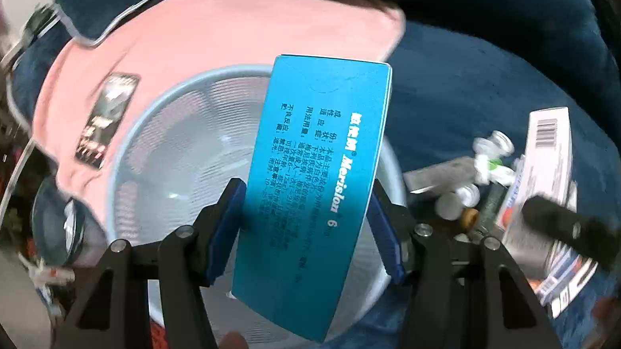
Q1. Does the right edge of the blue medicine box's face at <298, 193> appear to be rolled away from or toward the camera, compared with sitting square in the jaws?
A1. Toward

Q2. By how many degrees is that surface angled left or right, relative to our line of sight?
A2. Left by 23 degrees

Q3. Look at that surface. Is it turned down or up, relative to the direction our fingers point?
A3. Up

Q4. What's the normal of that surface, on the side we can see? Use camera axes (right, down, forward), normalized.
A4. (-0.35, -0.02, -0.94)

